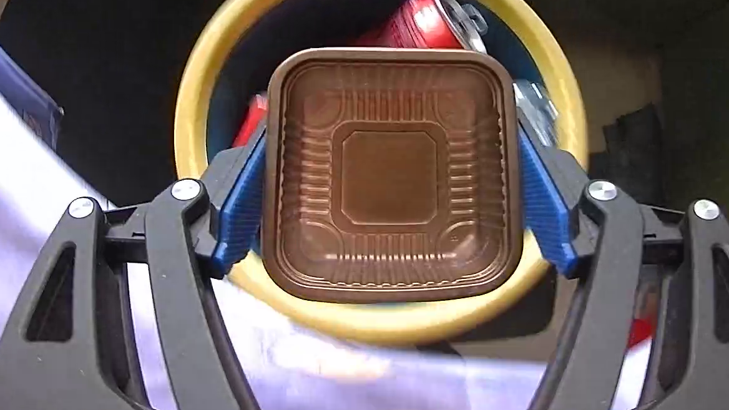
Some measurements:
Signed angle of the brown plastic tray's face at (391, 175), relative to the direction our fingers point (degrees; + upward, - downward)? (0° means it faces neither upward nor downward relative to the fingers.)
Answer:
38
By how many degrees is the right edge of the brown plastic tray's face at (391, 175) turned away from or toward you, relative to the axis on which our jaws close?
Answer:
2° away from me
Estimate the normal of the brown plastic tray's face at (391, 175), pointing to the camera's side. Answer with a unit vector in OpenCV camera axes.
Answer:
(-0.03, 0.09, -1.00)
